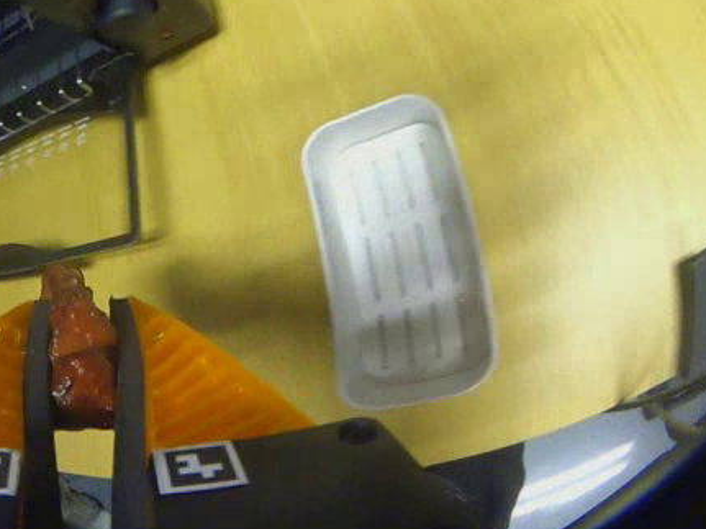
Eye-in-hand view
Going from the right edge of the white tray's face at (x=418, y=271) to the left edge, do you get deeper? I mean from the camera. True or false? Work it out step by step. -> Normal (right, down, forward): x=-0.27, y=0.08, z=-0.96
Result: True.
